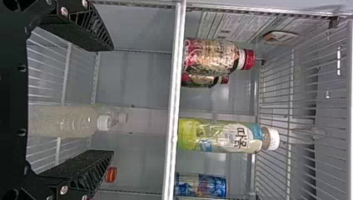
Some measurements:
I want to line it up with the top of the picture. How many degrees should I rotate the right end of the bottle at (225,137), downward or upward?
Turn it 3° upward.
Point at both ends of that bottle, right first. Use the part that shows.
(279,140) and (178,135)
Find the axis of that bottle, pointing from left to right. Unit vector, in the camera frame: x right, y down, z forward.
[1.00, 0.05, -0.04]
